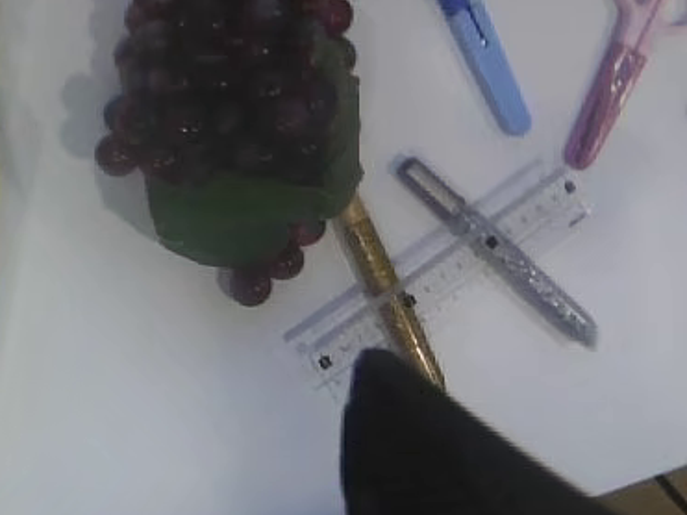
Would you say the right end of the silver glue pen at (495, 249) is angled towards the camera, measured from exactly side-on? Nope
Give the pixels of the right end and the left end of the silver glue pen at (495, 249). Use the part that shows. (595, 343) and (403, 163)
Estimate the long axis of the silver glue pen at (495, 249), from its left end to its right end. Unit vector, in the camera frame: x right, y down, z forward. x=0.68, y=0.65, z=0.33
